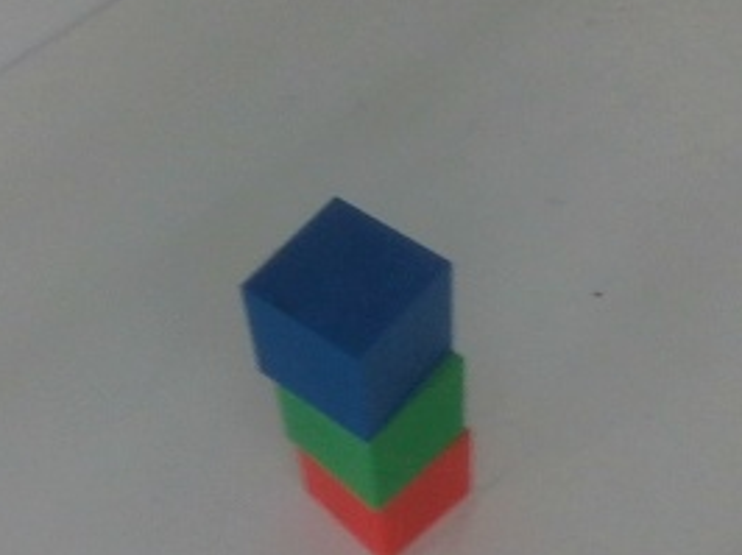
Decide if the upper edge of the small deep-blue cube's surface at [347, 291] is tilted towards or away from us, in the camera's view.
Away.
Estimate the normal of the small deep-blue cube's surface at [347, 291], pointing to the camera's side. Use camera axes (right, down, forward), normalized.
x=-0.05, y=-0.58, z=-0.82
